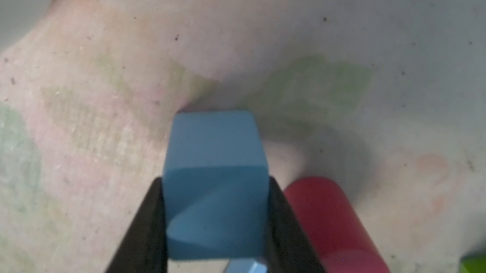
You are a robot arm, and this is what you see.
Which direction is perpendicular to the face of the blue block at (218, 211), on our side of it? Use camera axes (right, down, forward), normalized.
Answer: x=0.18, y=0.33, z=-0.93
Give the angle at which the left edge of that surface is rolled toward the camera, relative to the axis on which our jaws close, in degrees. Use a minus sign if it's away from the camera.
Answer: 4
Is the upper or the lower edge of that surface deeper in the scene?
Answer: The lower edge.
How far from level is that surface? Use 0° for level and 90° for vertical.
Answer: 13°.
